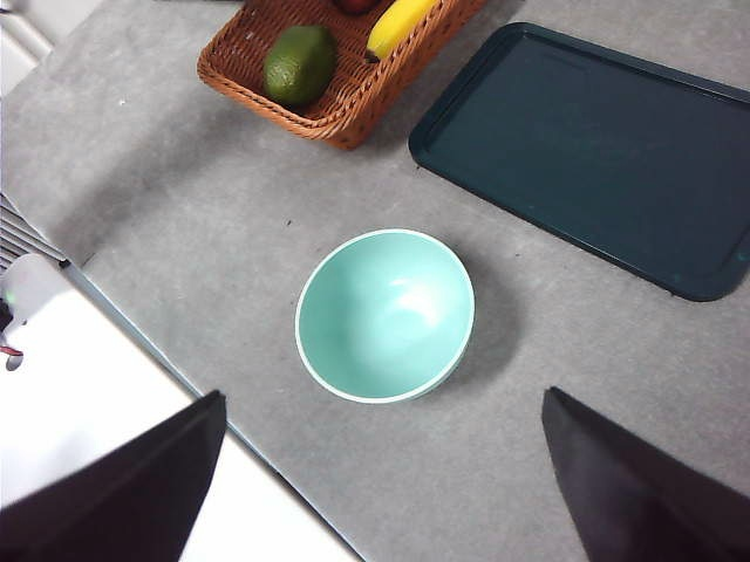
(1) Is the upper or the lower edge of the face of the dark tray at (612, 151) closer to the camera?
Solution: Lower.
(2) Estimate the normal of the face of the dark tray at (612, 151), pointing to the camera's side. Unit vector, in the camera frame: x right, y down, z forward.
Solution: [-0.30, -0.41, -0.86]
